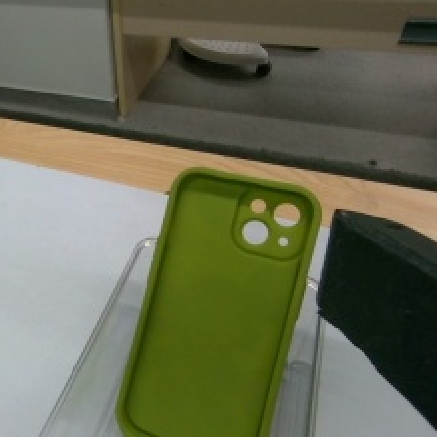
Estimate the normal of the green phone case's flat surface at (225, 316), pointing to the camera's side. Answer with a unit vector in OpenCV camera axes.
x=-0.04, y=-0.09, z=-0.99

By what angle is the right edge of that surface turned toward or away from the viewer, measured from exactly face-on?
2° toward

